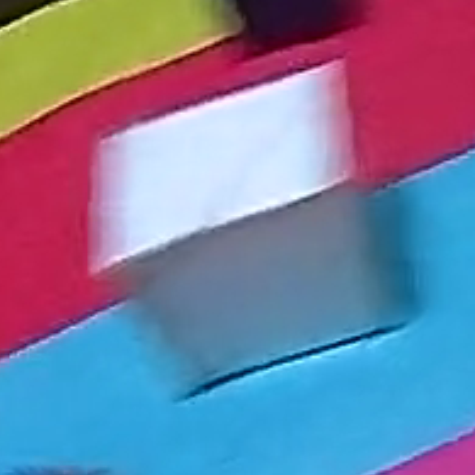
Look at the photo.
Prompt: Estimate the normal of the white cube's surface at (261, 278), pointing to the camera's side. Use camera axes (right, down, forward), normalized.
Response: (0.06, 0.70, -0.72)

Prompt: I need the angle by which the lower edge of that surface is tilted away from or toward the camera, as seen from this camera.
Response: Away from the camera by 46 degrees

